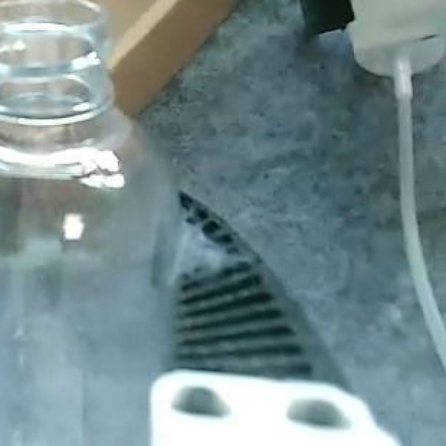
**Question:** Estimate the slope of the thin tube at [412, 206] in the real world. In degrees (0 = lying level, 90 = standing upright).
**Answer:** 2 degrees

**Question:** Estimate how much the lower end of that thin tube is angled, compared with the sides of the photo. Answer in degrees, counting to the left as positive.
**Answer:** -6

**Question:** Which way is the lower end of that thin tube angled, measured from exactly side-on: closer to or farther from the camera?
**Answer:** closer

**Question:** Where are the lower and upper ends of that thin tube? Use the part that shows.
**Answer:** [429, 366] and [394, 56]

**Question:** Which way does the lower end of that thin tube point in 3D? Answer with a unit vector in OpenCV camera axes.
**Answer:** x=-0.06, y=0.91, z=-0.40

